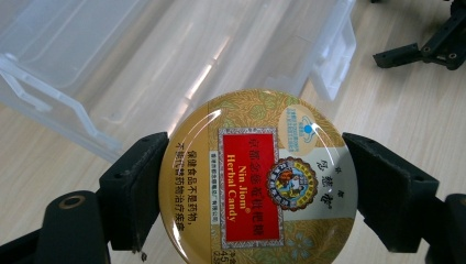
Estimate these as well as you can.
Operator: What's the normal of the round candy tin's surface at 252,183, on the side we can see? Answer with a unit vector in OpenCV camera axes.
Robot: x=0.02, y=-0.16, z=-0.99
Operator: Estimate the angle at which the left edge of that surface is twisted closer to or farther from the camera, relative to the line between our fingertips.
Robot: Closer by 1 deg
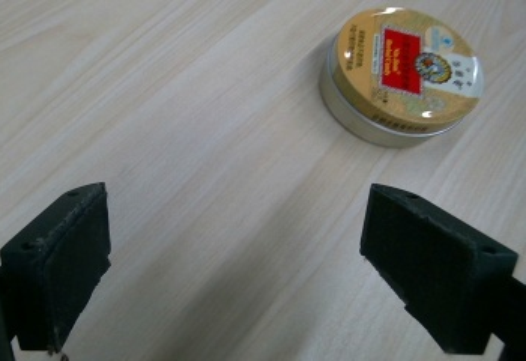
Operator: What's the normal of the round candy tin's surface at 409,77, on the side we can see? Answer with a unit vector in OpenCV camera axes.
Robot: x=0.21, y=-0.37, z=-0.90
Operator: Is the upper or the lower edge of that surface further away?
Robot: Upper
